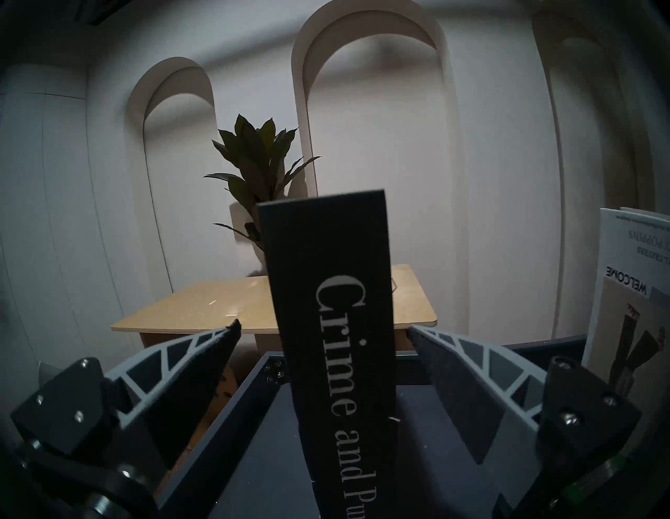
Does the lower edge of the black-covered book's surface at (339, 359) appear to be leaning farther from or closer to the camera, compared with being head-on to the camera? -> farther
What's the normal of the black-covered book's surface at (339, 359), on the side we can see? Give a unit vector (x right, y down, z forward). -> (0.04, 0.21, -0.98)
